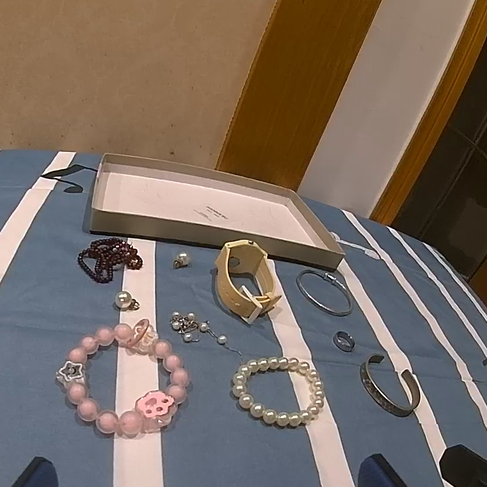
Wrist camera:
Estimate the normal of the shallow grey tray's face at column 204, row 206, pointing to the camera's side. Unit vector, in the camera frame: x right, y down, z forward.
[0.34, -0.82, -0.45]
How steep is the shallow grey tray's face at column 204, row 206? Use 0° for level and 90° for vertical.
1 deg
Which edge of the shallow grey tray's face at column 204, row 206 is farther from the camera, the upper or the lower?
upper
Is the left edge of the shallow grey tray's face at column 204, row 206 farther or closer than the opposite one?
closer
